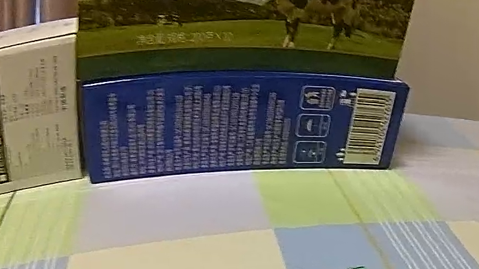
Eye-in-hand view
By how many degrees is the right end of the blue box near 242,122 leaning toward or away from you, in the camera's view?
11° away
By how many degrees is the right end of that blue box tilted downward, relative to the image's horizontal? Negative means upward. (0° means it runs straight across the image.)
-1
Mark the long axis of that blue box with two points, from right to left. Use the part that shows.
404,130 and 81,134
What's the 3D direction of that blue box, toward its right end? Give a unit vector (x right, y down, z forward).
(0.99, 0.01, 0.17)
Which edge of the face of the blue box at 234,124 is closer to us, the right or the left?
Left
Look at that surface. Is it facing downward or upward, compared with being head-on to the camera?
Down
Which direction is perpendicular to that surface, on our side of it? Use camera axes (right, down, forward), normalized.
(0.15, 0.33, -0.93)
